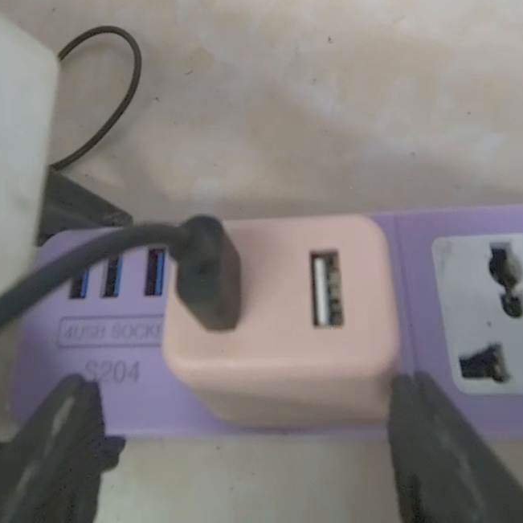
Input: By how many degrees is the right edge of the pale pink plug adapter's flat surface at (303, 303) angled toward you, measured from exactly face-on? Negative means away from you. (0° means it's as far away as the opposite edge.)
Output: 6
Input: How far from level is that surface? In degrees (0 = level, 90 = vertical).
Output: 5 degrees
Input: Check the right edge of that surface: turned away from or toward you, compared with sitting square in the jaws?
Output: Toward me
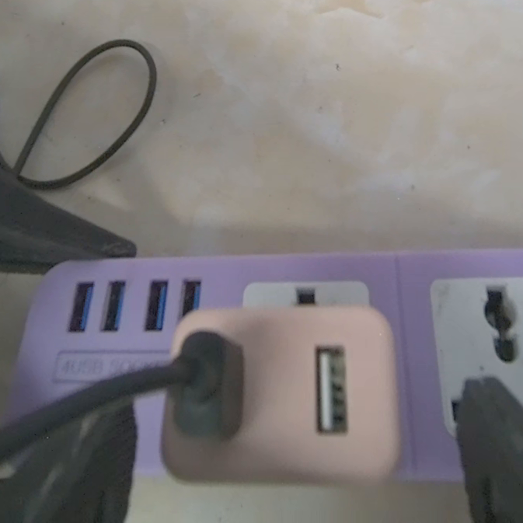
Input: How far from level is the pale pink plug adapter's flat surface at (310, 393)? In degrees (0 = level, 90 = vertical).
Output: 7 degrees
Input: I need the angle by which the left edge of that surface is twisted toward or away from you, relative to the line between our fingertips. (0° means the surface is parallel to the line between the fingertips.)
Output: Away from me by 1 degree
